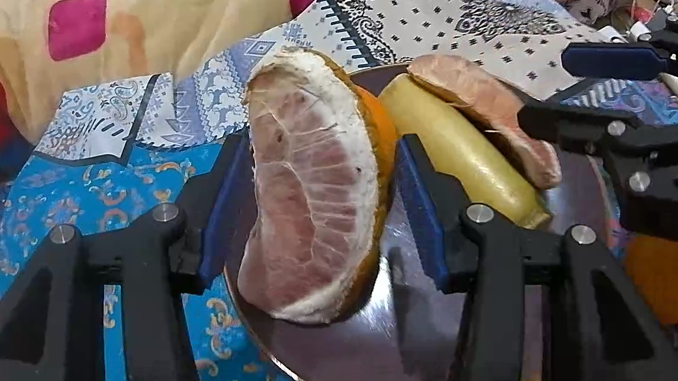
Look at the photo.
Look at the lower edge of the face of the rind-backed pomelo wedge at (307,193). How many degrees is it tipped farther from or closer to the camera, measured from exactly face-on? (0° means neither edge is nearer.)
farther by 16 degrees
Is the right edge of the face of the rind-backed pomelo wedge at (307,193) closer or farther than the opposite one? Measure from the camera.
closer
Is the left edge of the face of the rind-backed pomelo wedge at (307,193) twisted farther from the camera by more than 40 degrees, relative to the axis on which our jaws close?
no
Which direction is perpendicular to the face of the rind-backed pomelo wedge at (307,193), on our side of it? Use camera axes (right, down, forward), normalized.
x=-0.28, y=0.26, z=-0.92
